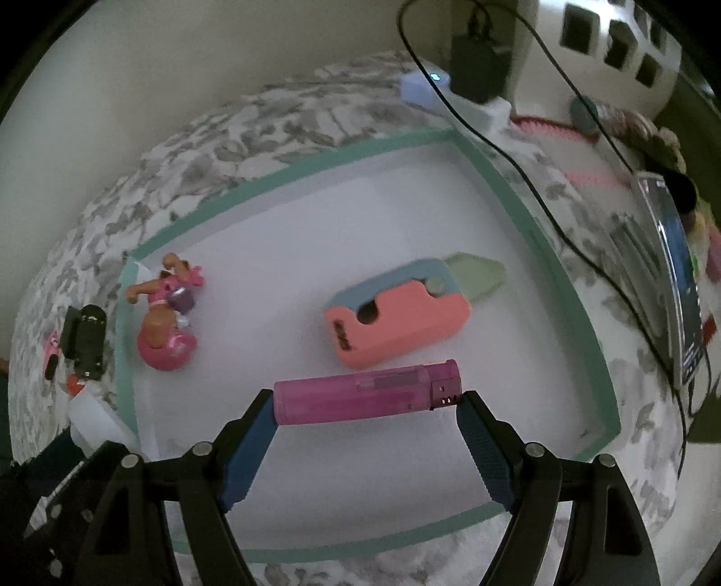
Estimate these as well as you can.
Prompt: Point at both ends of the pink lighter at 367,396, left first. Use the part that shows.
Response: 273,407 and 460,378

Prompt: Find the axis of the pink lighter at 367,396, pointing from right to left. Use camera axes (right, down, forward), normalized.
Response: [-0.99, 0.15, -0.02]

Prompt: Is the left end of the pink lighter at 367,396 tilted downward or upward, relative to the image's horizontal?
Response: Down.

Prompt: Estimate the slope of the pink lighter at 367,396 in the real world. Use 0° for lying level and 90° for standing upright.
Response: 5°.

